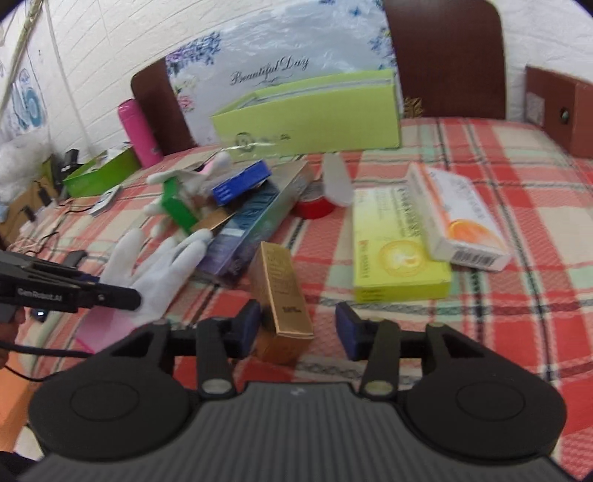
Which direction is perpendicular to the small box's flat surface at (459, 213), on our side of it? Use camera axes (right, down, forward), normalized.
[0.12, -0.72, -0.68]
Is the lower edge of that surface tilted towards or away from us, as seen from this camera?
Towards.
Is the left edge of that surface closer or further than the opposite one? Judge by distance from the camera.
Closer.
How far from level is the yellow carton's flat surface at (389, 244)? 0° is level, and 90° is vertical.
2 degrees.
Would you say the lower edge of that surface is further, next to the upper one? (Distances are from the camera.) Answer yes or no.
No.
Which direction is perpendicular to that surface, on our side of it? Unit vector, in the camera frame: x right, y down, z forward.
[-0.20, -0.75, -0.63]
